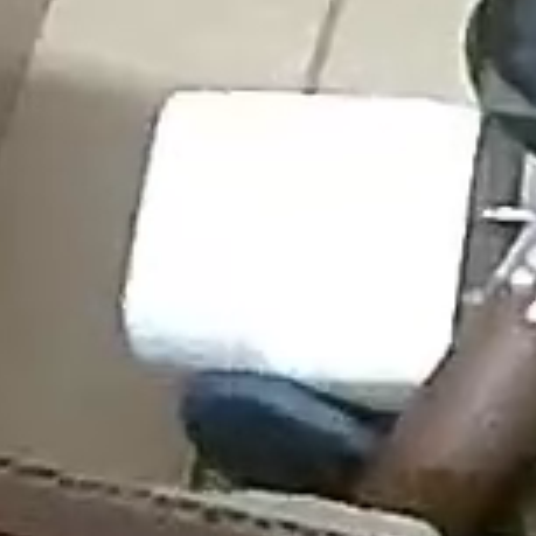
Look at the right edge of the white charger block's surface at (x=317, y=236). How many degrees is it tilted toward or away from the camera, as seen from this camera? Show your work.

Normal (right, down, forward): [-0.33, -0.37, -0.87]
Result: 20 degrees toward

